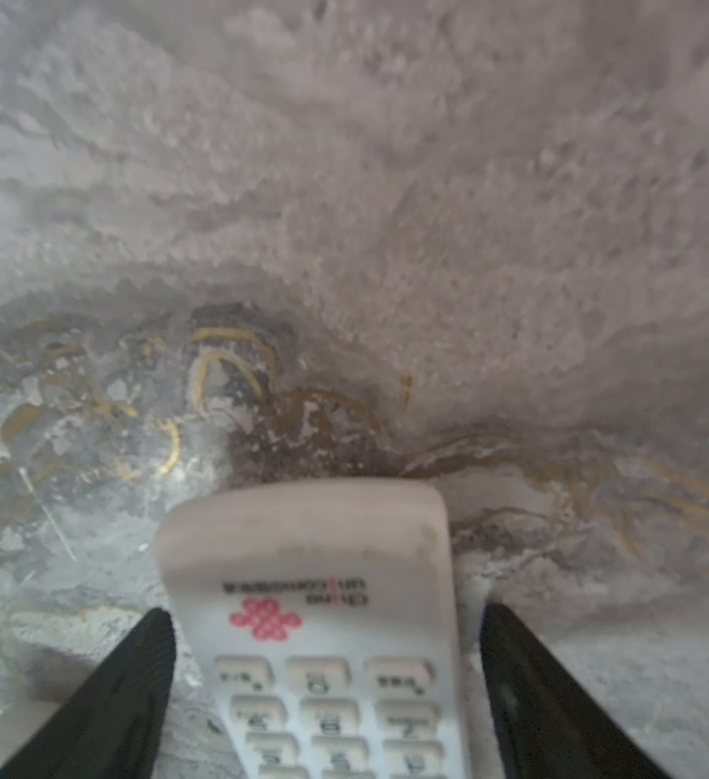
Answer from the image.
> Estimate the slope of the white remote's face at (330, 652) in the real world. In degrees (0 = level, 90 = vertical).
4°.
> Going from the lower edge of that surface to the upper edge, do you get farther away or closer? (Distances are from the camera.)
Closer.
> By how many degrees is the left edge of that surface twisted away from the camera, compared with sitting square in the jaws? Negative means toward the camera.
6
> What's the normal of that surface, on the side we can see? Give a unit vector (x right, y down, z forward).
(-0.04, 0.44, -0.90)
